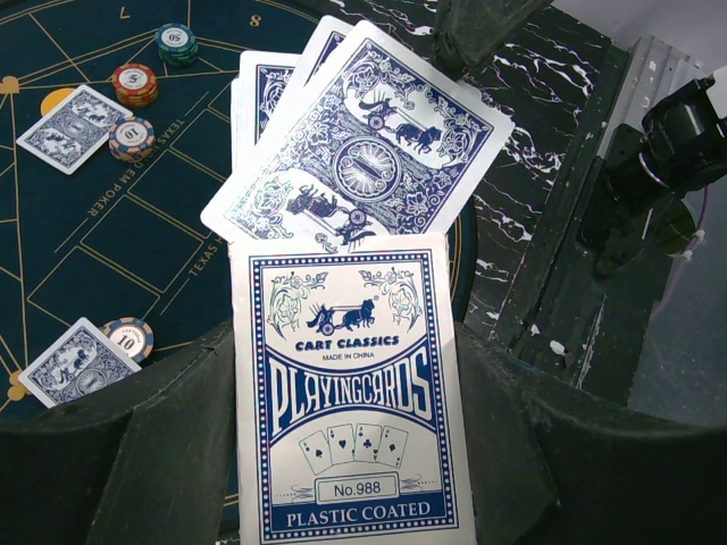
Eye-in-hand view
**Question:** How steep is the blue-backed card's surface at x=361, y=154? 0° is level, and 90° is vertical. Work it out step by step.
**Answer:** Normal (right, down, forward): [0.13, -0.21, -0.97]
Up: [0.21, -0.35, -0.91]
Result: 10°.

